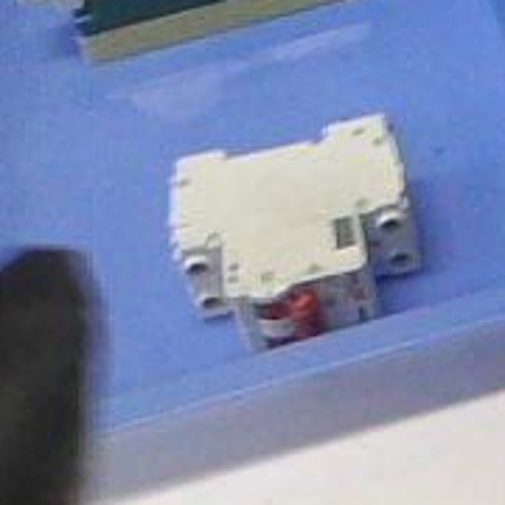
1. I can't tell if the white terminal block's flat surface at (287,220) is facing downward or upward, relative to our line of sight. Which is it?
up
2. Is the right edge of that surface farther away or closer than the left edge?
closer
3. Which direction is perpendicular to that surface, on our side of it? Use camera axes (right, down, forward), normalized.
x=-0.24, y=-0.64, z=-0.73
